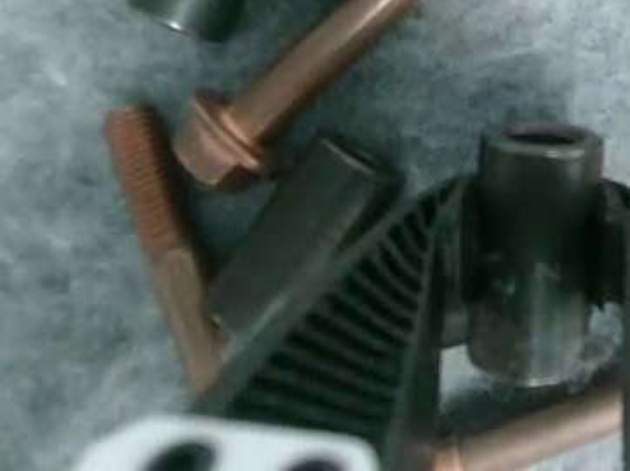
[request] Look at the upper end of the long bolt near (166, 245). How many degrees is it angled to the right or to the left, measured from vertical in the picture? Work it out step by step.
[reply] Ends: upper (125, 106); lower (210, 386)
Result: 17° left
